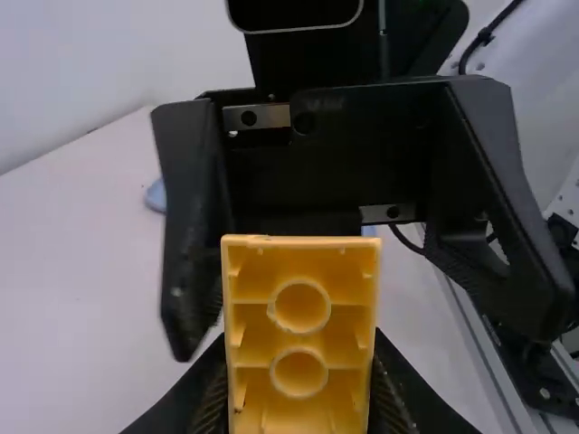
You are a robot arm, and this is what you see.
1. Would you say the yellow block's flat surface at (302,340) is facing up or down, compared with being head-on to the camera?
down
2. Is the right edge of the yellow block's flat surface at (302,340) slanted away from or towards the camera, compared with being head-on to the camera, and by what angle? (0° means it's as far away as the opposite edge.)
1 degree towards
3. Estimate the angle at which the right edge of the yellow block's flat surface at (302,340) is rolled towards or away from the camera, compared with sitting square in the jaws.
1 degree towards
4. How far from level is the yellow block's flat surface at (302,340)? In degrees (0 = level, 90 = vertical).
69 degrees
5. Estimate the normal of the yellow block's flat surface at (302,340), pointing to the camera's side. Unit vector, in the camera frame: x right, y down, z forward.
x=-0.05, y=0.12, z=-0.99
